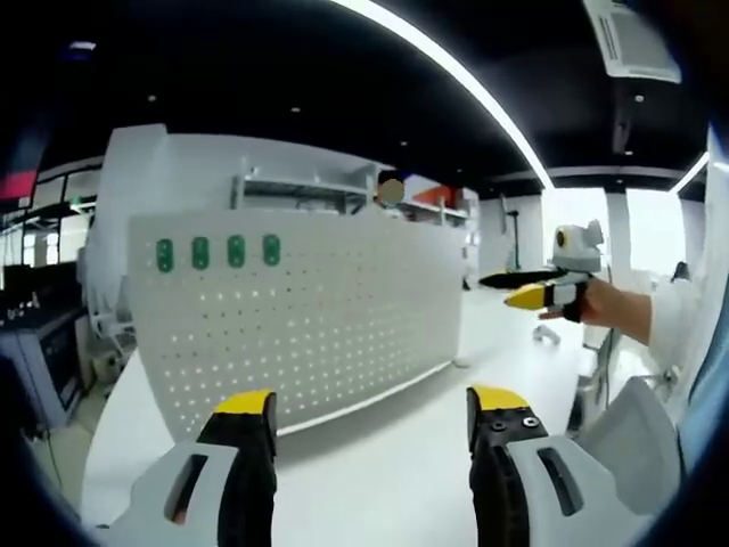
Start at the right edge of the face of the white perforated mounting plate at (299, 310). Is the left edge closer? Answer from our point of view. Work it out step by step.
Normal (right, down, forward): [0.60, 0.06, -0.80]
Result: Yes.
